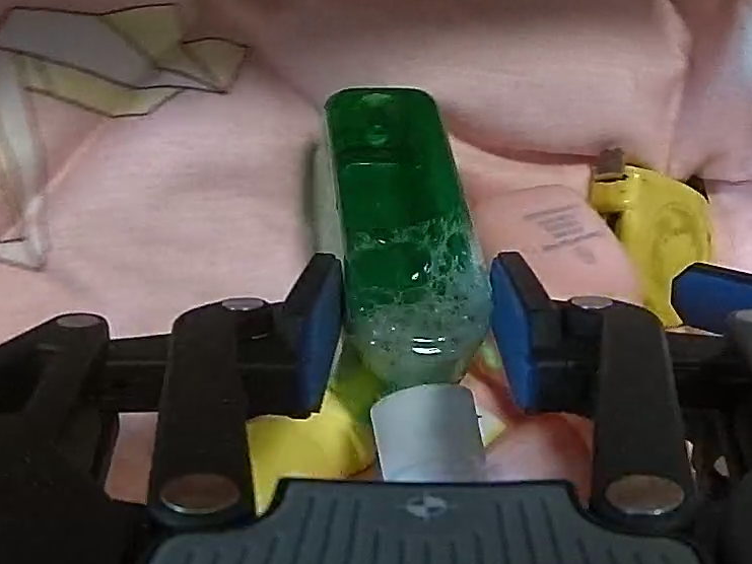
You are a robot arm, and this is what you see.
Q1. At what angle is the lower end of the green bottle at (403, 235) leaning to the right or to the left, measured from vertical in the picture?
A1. to the right by 10°

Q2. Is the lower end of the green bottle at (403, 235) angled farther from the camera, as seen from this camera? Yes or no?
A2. no

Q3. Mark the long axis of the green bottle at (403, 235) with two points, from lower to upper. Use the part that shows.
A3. (430, 386) and (377, 84)

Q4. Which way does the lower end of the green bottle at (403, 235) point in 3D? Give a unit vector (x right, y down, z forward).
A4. [0.13, 0.87, -0.47]

